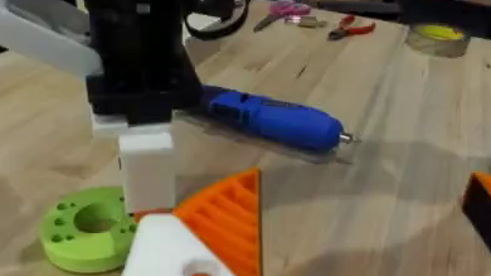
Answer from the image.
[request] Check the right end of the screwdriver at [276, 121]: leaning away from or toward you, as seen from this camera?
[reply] Toward me.
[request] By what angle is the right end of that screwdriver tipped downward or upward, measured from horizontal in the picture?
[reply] 16° downward.
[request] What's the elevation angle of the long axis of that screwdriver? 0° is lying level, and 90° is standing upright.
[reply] 0°.
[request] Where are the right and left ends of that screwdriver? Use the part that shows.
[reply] [353, 143] and [199, 99]
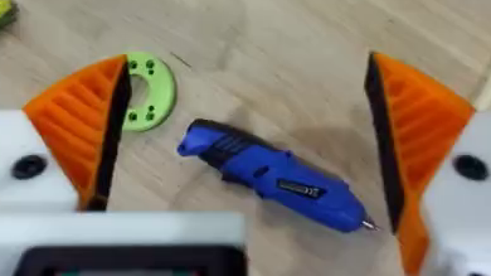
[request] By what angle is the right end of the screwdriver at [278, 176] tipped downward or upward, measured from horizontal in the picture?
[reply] 27° downward.
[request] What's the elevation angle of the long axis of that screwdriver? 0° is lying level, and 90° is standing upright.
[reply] 3°.
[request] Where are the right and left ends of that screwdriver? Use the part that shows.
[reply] [378, 227] and [187, 129]
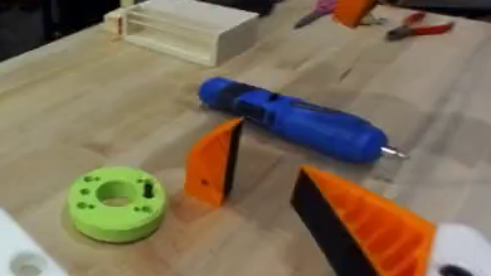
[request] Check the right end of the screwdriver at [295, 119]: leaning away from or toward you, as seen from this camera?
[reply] Toward me.
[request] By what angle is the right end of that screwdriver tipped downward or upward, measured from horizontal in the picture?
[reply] 20° downward.
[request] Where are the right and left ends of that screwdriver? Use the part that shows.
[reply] [405, 160] and [200, 85]
